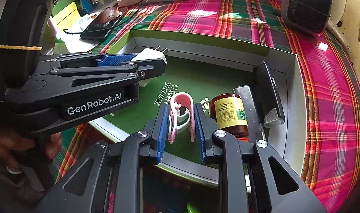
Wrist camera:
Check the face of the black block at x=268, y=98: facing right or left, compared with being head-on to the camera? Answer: Left.
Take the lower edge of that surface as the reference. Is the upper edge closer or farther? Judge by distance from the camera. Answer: Farther.
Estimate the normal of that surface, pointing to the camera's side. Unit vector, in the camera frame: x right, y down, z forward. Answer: x=-0.86, y=-0.26, z=-0.44
